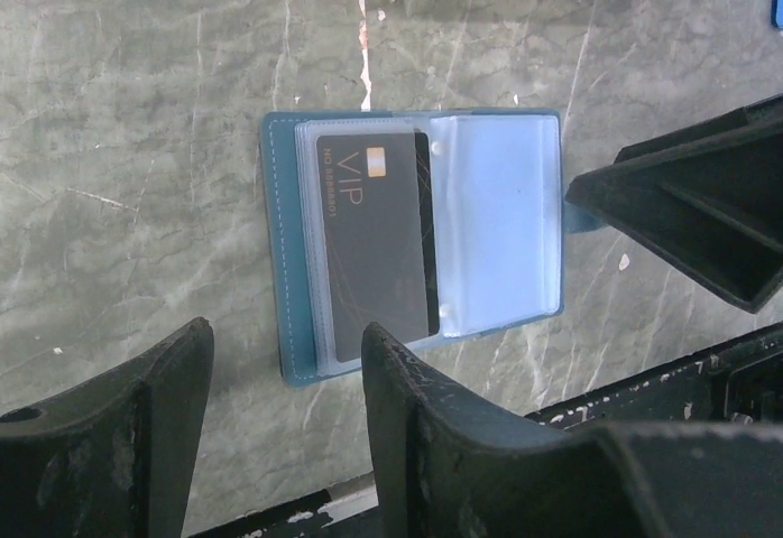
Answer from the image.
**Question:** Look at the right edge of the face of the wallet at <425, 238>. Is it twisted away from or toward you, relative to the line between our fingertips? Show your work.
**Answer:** Normal (right, down, forward): [0.59, 0.08, -0.80]
Line between the fingertips: [0.99, 0.01, 0.17]
Result: Away

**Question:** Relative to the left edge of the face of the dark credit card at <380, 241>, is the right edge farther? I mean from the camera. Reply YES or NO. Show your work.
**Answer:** Normal (right, down, forward): [0.60, 0.08, -0.79]
Result: YES

